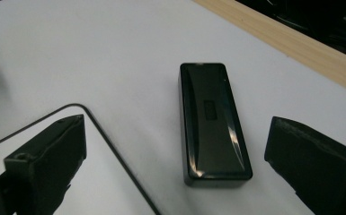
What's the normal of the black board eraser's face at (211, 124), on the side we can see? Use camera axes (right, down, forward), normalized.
(0.05, -0.54, -0.84)
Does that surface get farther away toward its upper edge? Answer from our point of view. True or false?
true
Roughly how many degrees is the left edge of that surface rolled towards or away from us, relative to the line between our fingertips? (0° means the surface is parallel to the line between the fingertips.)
2° away
